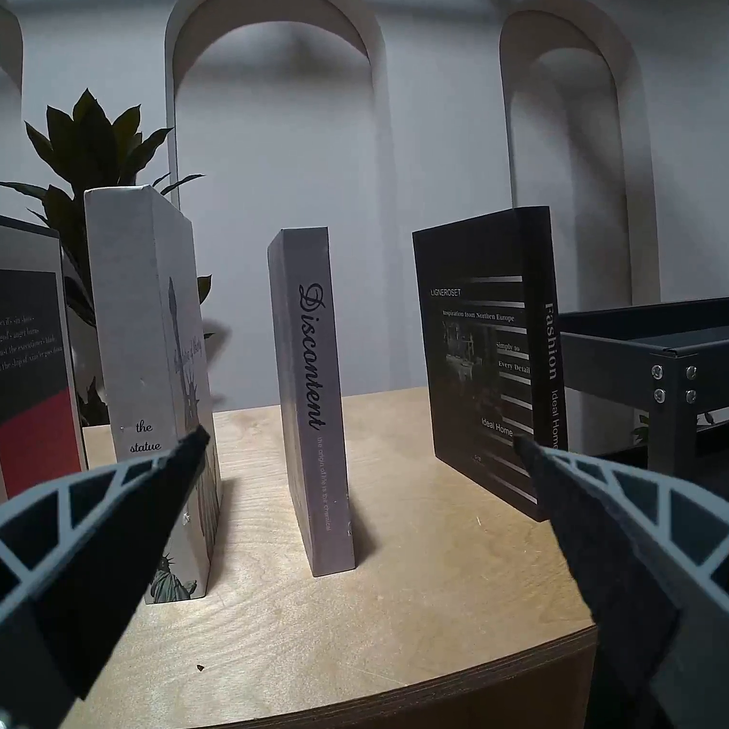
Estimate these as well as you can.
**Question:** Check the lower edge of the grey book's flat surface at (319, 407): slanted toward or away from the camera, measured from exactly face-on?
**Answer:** Away.

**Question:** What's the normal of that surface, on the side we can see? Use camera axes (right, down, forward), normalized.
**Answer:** (0.21, 0.17, -0.96)

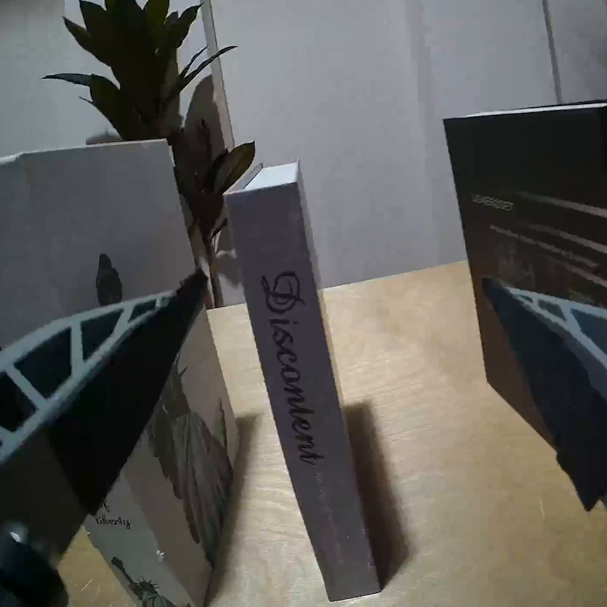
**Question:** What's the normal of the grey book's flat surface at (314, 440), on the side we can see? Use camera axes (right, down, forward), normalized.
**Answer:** (-0.03, 0.40, -0.92)

